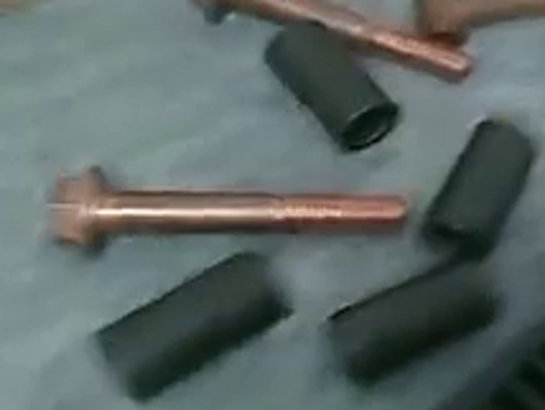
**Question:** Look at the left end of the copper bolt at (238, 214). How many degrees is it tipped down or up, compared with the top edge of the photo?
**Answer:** up by 1 deg

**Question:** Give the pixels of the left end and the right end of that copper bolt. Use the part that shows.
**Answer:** (49, 211) and (408, 215)

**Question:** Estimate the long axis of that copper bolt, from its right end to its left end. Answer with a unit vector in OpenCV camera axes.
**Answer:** (-1.00, -0.04, -0.01)

